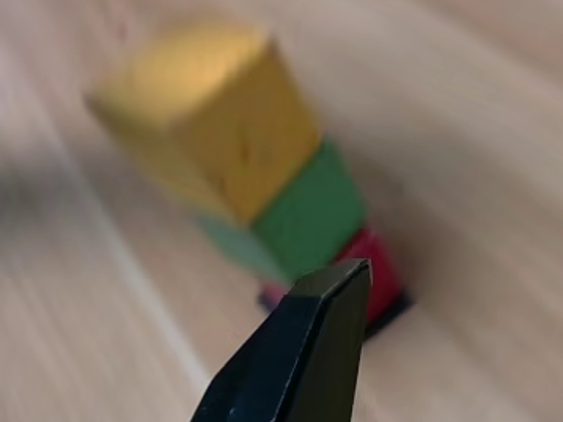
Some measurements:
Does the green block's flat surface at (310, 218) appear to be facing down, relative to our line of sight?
Yep.
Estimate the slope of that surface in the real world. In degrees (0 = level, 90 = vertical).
87 deg.
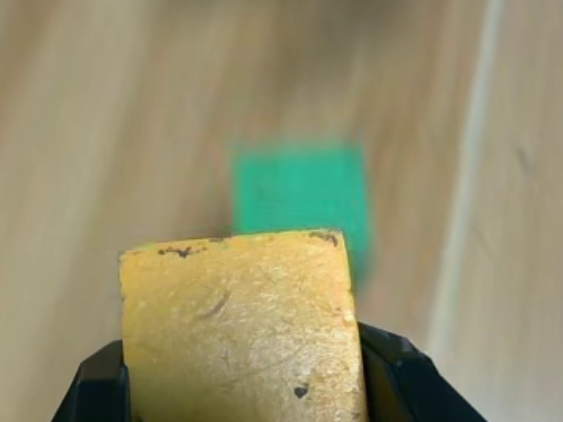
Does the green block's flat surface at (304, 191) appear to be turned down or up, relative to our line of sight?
Up.
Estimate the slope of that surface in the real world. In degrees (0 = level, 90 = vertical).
2 deg.
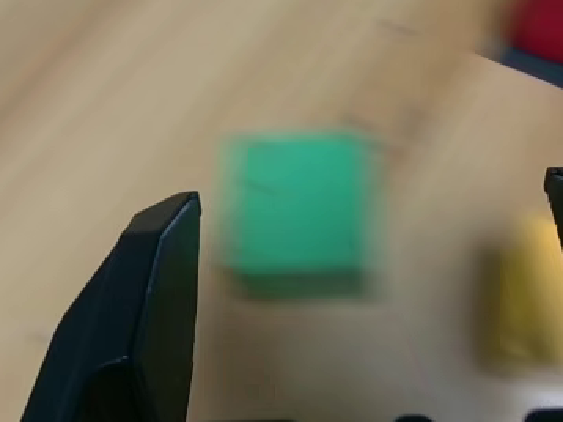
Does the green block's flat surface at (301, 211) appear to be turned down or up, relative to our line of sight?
Up.
